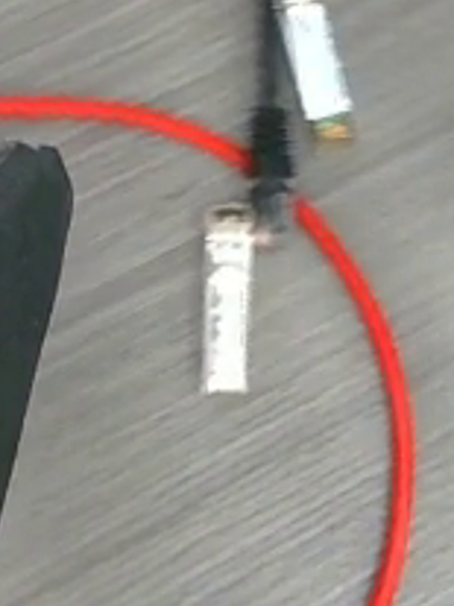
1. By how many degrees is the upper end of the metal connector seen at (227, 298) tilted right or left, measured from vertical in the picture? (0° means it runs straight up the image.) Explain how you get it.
Ends: upper (232, 206); lower (222, 393)
Result: Right by 3 degrees.
